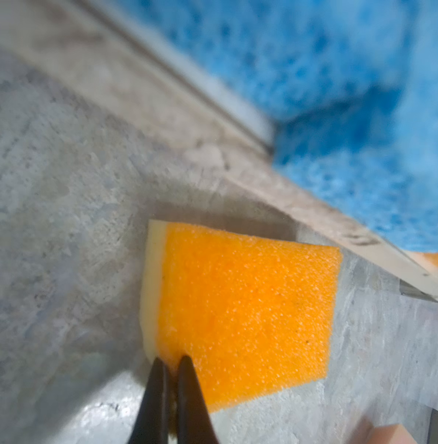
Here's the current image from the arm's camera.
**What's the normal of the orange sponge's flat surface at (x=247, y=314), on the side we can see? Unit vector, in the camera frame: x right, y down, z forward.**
x=0.67, y=0.01, z=-0.74

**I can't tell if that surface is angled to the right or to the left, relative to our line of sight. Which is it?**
Right.

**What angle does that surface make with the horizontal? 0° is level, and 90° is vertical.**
2°.

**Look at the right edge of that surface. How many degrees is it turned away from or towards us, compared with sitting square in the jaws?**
31° away.

